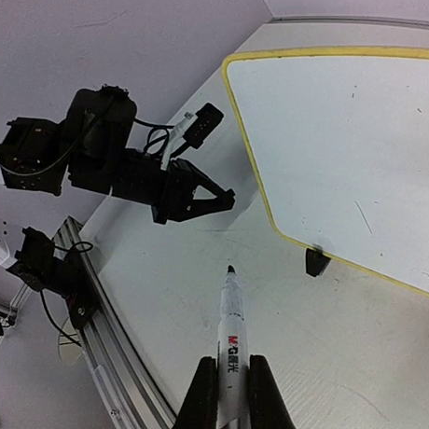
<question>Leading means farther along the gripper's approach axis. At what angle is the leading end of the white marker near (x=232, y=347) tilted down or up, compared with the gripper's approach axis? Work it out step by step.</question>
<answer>Ends: upper (x=231, y=266); lower (x=234, y=428)
Axis, lower to upper (right, down, forward): [0.04, -0.41, 0.91]
Fingers: [0.05, -0.47, 0.88]
Result: 4 degrees down.</answer>
